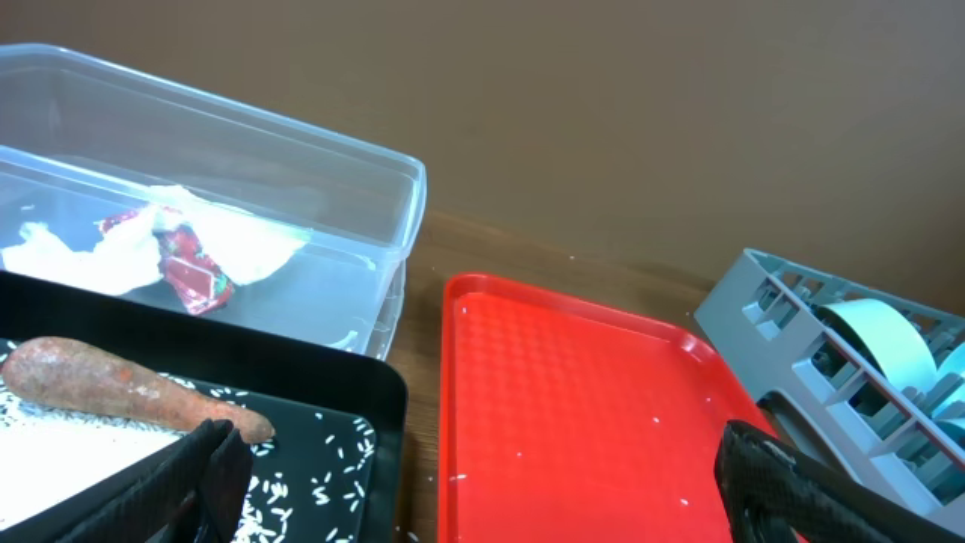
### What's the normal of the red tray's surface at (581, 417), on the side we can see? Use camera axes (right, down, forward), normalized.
(0.33, -0.82, -0.47)

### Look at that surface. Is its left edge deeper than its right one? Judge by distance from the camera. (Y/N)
N

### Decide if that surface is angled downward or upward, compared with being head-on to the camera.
Upward

